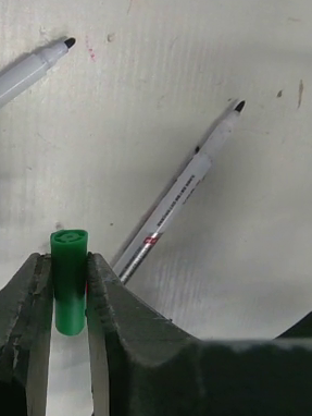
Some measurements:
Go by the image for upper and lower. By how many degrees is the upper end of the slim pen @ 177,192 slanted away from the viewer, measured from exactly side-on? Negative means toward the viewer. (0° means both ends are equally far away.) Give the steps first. Ends: upper 243,99; lower 115,277
Axis, lower to upper (right, down, forward): x=0.58, y=-0.81, z=0.10
Result: 10
